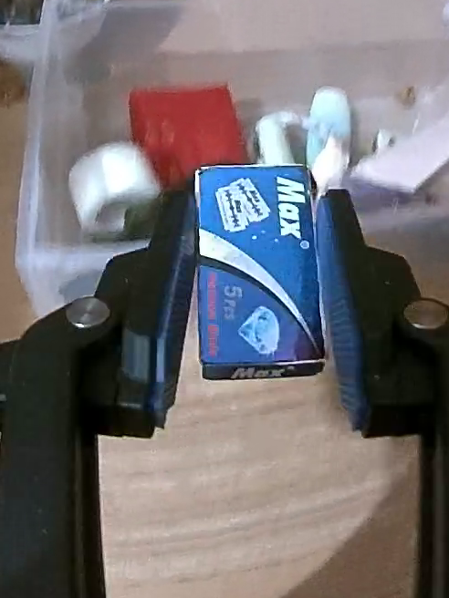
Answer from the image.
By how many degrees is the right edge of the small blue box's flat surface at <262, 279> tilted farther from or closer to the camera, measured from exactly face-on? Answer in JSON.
{"direction": "farther", "degrees": 3}
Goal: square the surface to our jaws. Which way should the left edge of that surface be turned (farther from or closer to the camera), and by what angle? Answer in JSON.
{"turn": "farther", "degrees": 2}
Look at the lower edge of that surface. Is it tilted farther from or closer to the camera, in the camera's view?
Closer.
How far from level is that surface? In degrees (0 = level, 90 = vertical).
14 deg.
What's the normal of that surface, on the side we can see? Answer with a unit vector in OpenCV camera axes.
[0.00, -0.27, -0.96]
